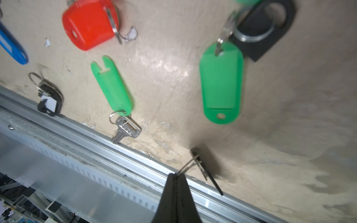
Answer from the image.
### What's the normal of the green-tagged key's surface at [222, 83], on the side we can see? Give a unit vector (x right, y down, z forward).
(-0.28, 0.59, -0.76)

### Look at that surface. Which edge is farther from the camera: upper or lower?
Lower

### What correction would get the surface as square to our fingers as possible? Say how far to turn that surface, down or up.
Turn it 11° up

